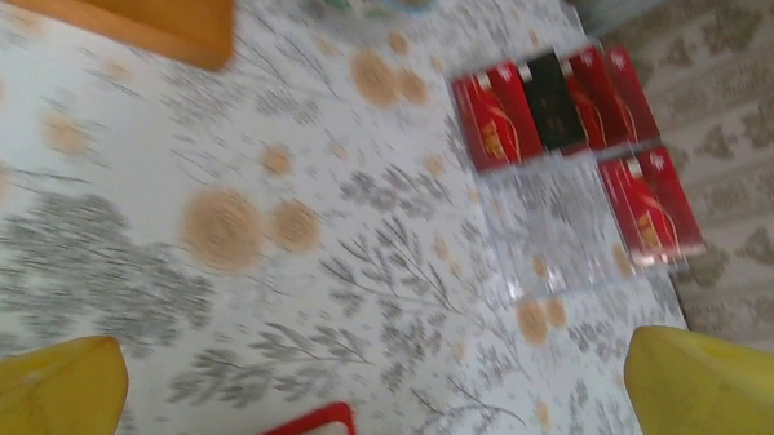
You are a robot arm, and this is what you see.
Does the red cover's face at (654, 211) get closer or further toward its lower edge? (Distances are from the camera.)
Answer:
closer
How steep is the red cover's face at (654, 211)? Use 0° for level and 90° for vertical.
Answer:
53 deg
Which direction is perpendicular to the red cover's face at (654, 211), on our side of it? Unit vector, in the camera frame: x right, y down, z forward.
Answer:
x=-0.15, y=-0.16, z=-0.97
